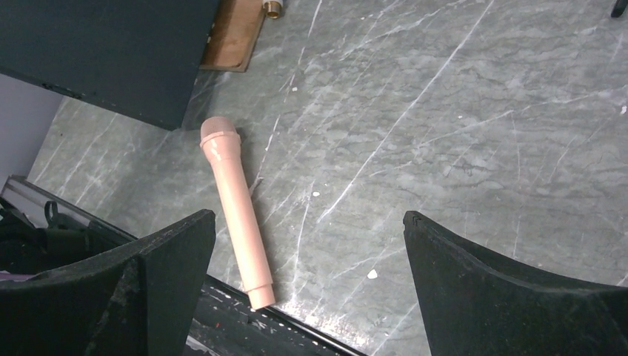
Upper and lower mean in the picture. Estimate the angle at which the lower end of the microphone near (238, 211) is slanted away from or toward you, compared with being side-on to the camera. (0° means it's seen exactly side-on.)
17 degrees toward

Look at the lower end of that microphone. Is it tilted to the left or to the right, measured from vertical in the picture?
Right

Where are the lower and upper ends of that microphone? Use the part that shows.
(264, 307) and (213, 117)

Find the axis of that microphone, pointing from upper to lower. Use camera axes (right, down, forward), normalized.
[0.32, 0.90, -0.29]

